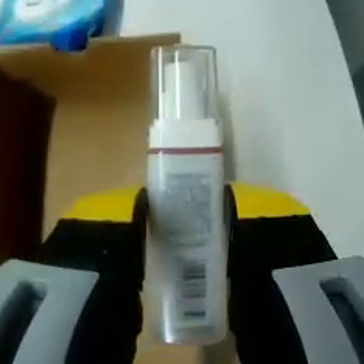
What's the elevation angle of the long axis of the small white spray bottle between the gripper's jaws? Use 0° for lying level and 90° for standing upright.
3 degrees.
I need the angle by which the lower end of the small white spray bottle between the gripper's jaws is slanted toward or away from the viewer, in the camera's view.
Toward the viewer by 5 degrees.
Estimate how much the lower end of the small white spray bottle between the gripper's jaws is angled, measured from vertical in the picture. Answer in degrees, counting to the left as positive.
-2
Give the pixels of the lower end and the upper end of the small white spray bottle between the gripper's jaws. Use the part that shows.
(191, 344) and (182, 46)
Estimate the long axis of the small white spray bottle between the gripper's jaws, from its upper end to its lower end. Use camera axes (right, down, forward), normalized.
x=0.02, y=0.99, z=-0.11
